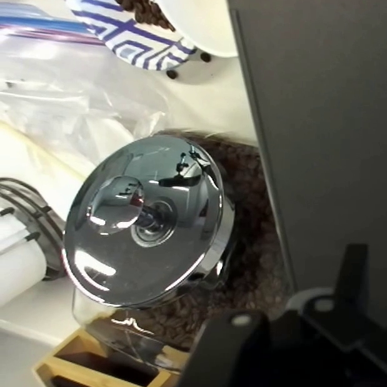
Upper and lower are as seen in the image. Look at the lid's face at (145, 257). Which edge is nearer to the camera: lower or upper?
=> the lower edge
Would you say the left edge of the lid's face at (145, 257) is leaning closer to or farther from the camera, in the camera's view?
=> farther from the camera
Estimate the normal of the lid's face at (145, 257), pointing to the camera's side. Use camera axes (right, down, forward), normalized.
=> [-0.52, -0.33, -0.79]
